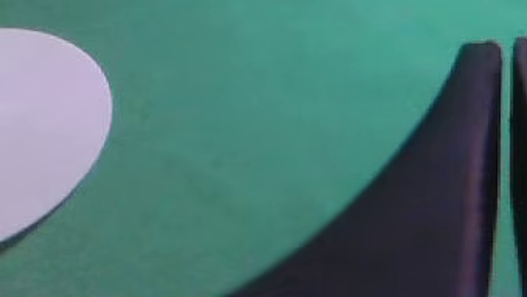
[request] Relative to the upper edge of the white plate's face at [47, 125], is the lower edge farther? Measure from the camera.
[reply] no
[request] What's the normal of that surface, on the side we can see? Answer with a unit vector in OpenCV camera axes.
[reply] x=-0.07, y=-0.55, z=-0.84
